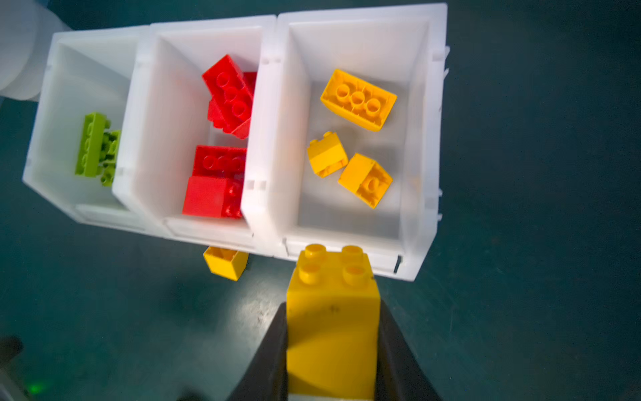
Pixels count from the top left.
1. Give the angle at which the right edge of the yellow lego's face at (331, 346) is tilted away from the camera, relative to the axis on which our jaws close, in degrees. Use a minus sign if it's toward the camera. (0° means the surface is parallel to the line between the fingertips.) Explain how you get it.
Normal (right, down, forward): [-0.02, 0.10, -0.99]
Line between the fingertips: [1.00, 0.00, 0.01]
Result: -1
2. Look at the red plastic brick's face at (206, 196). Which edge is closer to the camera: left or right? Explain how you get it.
Normal (right, down, forward): [-0.21, -0.03, -0.98]
Result: right
